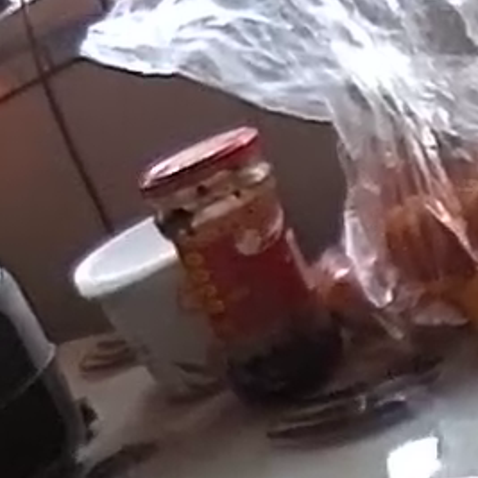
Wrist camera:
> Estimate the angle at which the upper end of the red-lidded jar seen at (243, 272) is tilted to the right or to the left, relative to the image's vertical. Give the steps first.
Ends: upper (191, 144); lower (298, 399)
Result: 23 degrees left
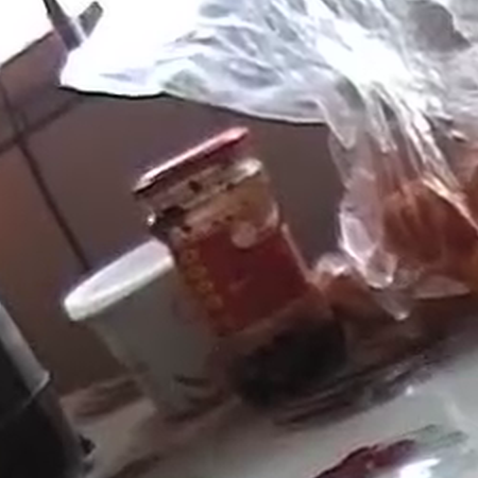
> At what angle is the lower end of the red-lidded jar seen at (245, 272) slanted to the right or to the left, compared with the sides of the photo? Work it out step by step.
Ends: lower (306, 394); upper (186, 150)
Result: 26 degrees right
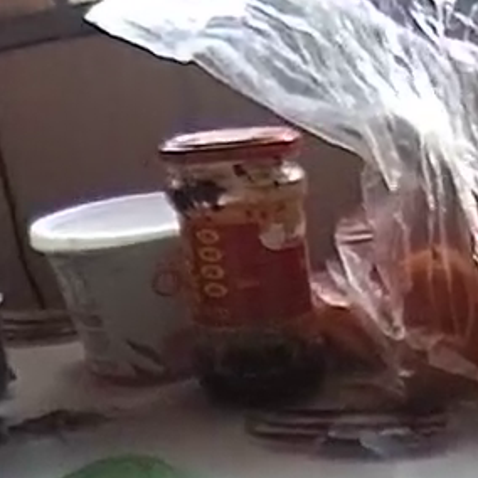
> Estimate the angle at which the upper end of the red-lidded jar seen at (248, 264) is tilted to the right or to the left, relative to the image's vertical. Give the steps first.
Ends: upper (228, 128); lower (267, 402)
Result: 8 degrees left
